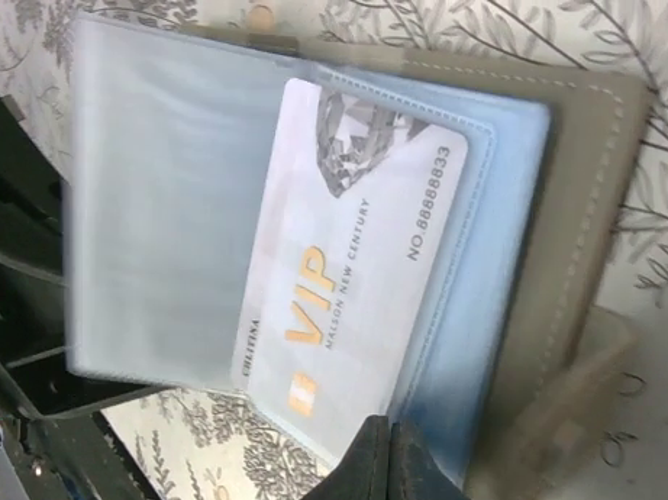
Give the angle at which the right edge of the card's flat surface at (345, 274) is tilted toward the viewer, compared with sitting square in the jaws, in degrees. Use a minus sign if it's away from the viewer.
29

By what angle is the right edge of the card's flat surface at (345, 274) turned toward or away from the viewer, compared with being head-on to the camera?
toward by 34 degrees

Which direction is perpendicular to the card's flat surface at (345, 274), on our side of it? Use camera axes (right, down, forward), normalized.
[-0.58, 0.03, -0.82]

